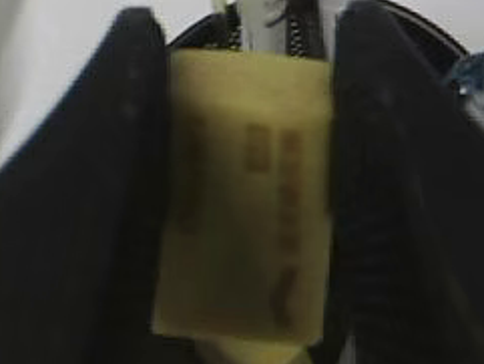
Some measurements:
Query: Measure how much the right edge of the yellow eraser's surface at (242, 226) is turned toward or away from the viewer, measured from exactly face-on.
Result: 6 deg toward
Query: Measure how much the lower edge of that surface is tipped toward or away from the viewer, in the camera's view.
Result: 27 deg away
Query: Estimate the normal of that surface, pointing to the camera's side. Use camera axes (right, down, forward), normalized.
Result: [-0.09, 0.42, -0.90]
